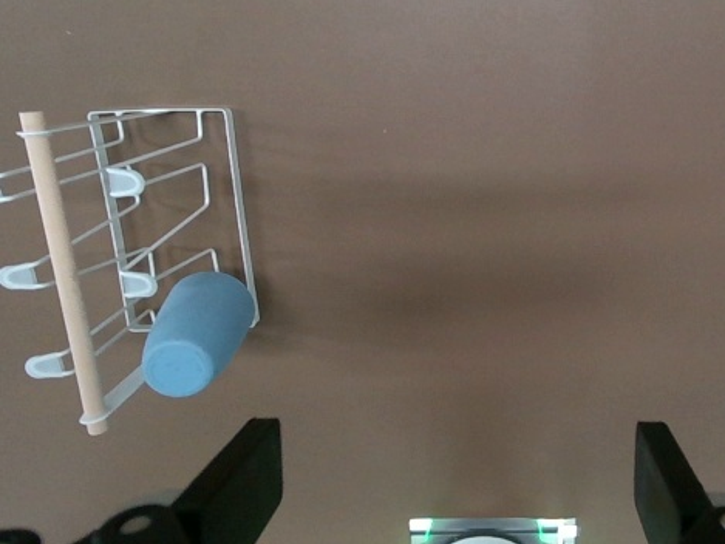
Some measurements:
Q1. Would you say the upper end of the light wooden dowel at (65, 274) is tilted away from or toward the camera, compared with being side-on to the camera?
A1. toward the camera

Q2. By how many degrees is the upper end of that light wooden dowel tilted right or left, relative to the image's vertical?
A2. 12° left

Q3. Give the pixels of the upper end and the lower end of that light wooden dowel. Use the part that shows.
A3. (31, 112) and (99, 434)

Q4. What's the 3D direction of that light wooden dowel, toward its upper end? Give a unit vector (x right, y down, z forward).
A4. [-0.08, -0.93, -0.35]

